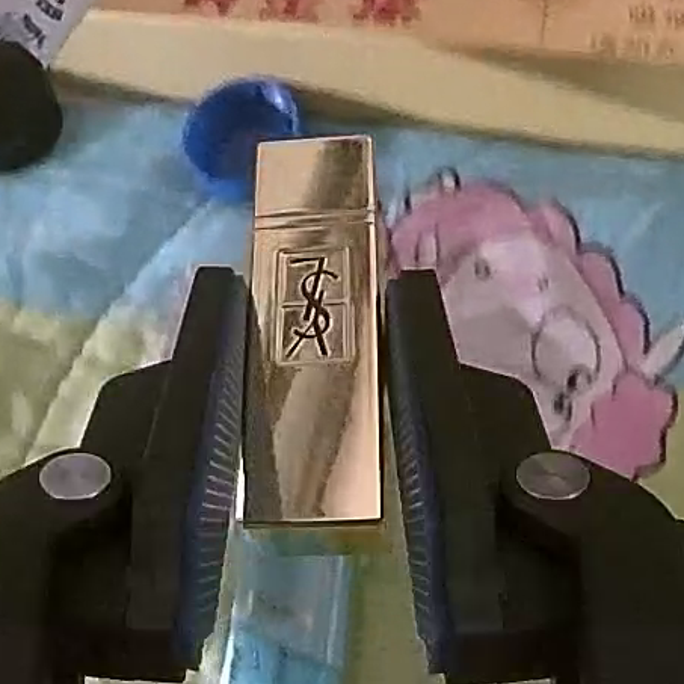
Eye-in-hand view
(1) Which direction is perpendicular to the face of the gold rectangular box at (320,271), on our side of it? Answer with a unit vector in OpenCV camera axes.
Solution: (-0.15, -0.47, -0.87)
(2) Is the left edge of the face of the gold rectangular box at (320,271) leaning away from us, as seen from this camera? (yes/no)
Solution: yes
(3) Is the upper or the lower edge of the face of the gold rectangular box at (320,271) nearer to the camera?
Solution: lower
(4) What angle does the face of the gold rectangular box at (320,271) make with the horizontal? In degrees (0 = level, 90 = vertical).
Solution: 2°
